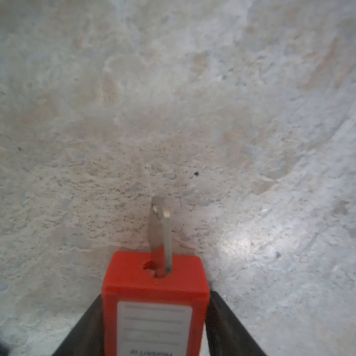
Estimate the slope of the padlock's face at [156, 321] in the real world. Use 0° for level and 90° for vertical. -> 4 degrees
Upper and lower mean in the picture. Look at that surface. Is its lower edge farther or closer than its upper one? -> farther
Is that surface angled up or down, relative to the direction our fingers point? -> up
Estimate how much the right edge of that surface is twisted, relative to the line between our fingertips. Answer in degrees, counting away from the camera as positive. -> 0
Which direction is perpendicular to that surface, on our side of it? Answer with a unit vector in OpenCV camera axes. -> x=0.11, y=0.18, z=-0.98
